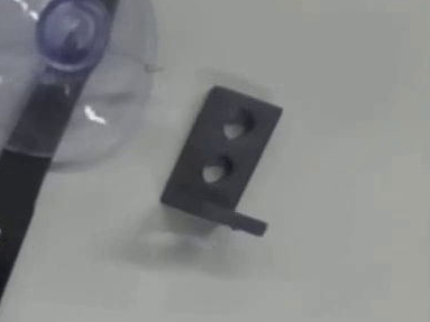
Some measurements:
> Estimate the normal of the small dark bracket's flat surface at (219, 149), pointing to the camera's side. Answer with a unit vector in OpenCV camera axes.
(0.37, 0.06, -0.93)
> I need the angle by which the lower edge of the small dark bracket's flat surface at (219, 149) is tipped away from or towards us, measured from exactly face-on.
away from us by 3 deg
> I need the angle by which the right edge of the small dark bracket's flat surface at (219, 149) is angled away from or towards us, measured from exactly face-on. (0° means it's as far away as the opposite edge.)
away from us by 22 deg
